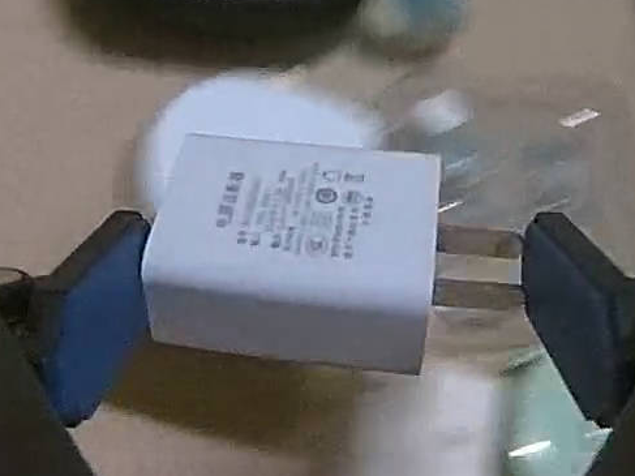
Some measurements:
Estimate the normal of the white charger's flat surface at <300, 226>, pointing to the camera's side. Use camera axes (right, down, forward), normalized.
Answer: (-0.02, -0.60, -0.80)
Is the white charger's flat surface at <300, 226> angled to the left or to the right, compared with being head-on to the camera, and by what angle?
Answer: 2 deg left
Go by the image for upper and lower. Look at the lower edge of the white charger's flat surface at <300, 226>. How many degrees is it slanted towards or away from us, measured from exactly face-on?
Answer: 37 deg towards
